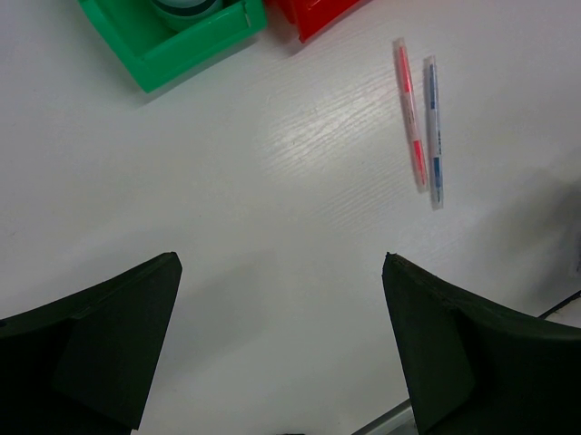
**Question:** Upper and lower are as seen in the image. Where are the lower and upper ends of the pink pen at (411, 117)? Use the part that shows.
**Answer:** (423, 190) and (397, 39)

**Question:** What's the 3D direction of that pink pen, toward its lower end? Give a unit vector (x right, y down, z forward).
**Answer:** x=0.21, y=0.97, z=0.11

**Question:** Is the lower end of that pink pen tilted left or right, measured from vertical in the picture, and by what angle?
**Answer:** 10° right

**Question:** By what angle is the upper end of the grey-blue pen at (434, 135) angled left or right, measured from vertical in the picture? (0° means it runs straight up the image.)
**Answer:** 2° left

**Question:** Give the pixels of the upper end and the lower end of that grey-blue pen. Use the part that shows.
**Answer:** (432, 56) and (437, 208)

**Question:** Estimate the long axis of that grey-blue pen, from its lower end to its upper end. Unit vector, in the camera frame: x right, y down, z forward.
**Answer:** x=-0.07, y=-0.99, z=-0.09

